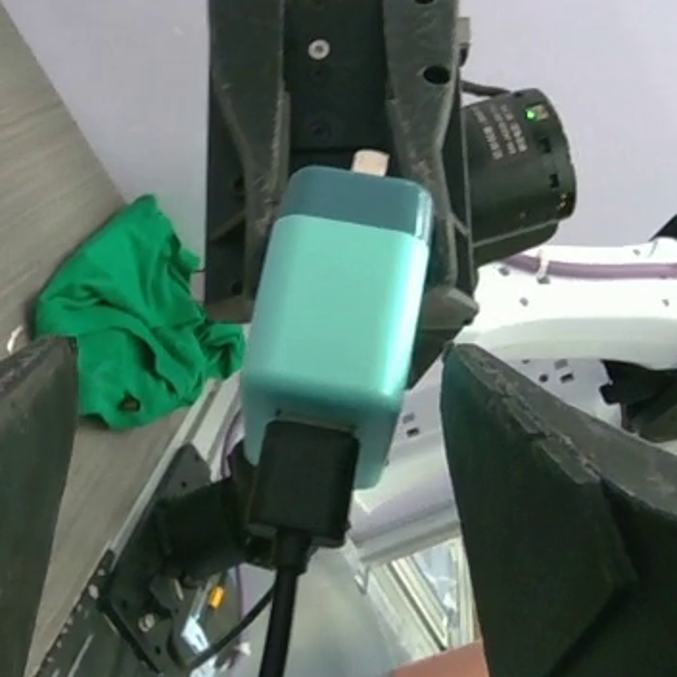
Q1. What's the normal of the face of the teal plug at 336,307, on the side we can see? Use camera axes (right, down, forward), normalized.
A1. [0.05, -0.42, -0.91]

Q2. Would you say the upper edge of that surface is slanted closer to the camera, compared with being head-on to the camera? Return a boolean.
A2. false

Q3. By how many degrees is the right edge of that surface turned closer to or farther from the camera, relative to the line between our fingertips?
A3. closer by 1°

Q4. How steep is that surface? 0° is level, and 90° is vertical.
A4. 62°

